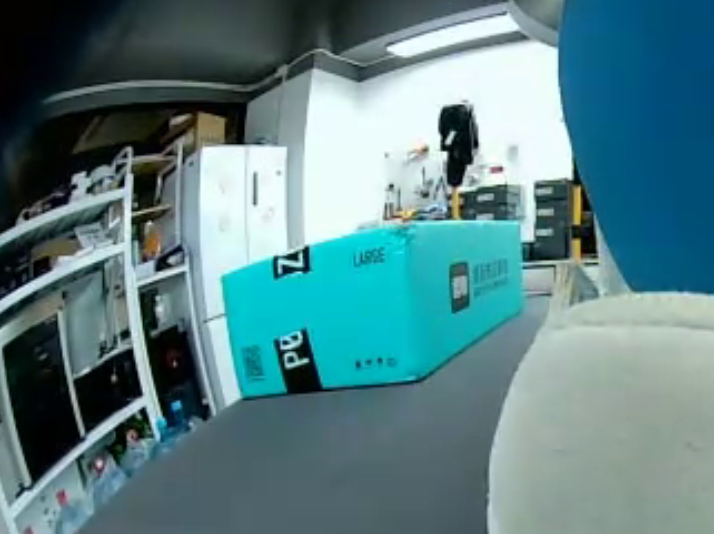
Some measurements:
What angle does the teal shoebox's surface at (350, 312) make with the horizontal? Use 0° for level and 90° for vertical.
89°.
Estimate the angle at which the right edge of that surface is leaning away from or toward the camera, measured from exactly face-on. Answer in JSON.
{"direction": "toward", "degrees": 34}
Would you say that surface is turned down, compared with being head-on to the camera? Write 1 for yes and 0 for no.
1
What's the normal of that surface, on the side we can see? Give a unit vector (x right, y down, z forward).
[-0.55, 0.10, -0.83]
